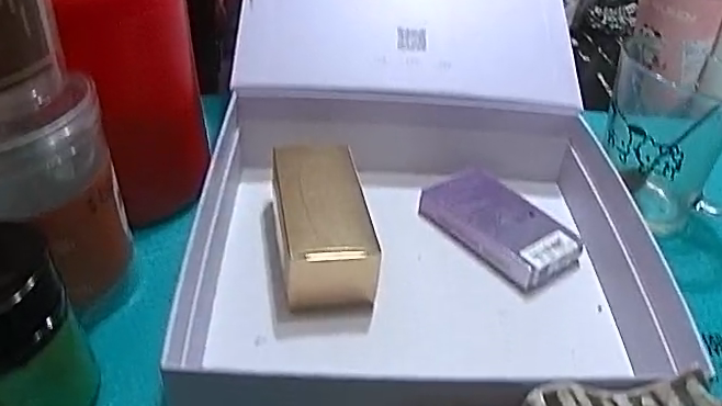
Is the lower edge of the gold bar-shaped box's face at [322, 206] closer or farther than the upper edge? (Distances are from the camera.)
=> Closer
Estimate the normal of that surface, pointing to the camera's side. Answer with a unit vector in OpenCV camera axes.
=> (0.08, -0.80, -0.59)
